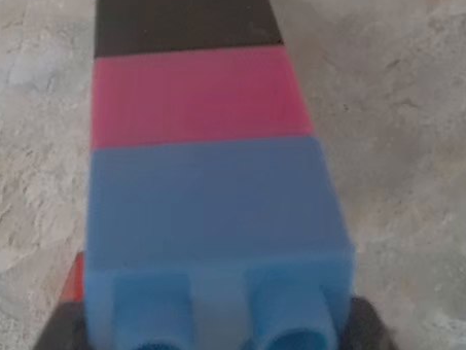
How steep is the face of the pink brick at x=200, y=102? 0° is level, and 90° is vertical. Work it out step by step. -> Normal (right, down, forward): (0.00, -0.69, -0.73)
Up: (0.15, 0.71, -0.69)
Result: 89 deg
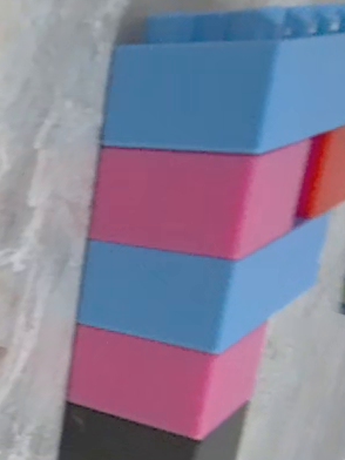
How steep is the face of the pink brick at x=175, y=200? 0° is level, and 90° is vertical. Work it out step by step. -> Normal (right, down, forward): (-0.15, 0.09, -0.98)
Up: (0.92, 0.18, -0.34)
Result: 78 deg
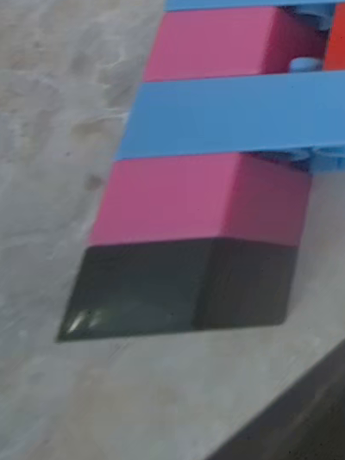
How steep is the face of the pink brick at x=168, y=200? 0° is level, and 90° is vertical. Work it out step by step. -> Normal (right, down, forward): (-0.64, -0.16, -0.75)
Up: (-0.63, -0.18, -0.76)
Result: 1 deg
